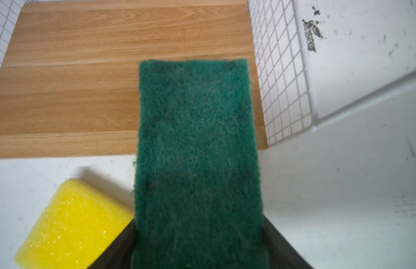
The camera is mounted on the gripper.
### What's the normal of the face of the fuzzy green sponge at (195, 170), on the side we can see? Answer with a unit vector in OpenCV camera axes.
x=0.06, y=-0.22, z=-0.97

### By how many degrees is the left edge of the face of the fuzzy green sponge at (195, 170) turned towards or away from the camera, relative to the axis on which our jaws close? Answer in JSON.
{"direction": "none", "degrees": 0}

